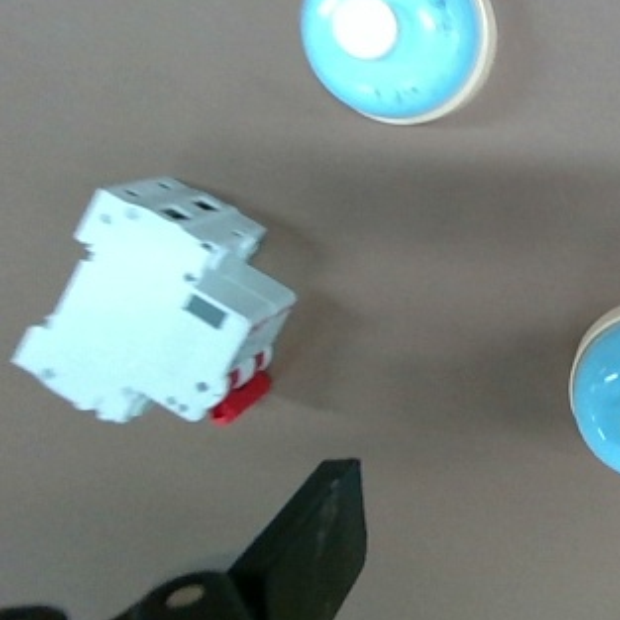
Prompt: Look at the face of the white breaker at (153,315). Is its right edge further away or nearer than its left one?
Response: Nearer.

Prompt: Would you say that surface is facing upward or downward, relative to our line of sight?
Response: Downward.

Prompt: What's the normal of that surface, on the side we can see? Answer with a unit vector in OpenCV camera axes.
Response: x=-0.40, y=0.28, z=-0.87

